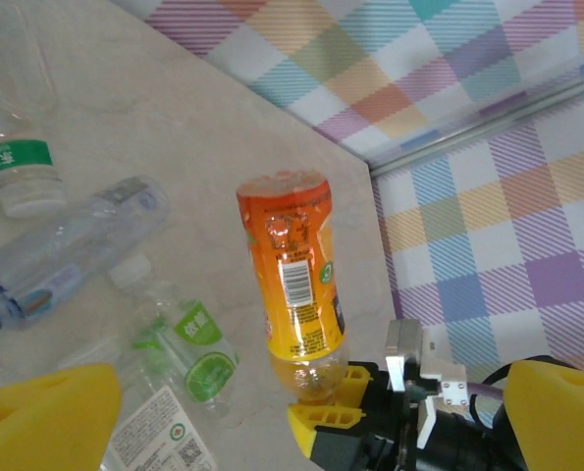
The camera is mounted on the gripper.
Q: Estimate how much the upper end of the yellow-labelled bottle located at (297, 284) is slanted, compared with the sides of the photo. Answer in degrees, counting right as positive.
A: -9
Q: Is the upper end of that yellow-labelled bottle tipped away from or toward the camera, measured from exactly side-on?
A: toward
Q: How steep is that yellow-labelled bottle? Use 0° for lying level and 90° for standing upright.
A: 21°
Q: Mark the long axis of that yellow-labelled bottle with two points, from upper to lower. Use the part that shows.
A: (280, 172) and (316, 404)
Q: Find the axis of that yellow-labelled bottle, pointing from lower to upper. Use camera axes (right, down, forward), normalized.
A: x=-0.14, y=-0.92, z=-0.36
